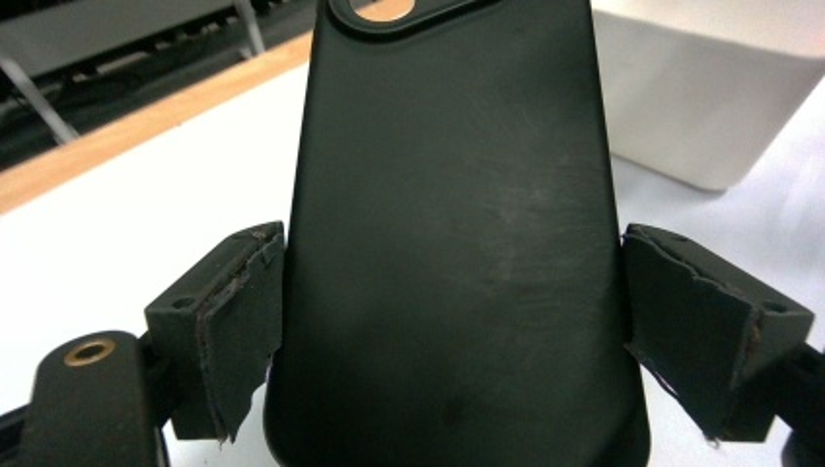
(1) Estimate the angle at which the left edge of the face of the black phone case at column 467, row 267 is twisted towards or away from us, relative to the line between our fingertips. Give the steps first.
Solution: Normal (right, down, forward): (0.00, -0.19, -0.98)
Line between the fingertips: (1.00, 0.00, 0.00)
Result: 0°
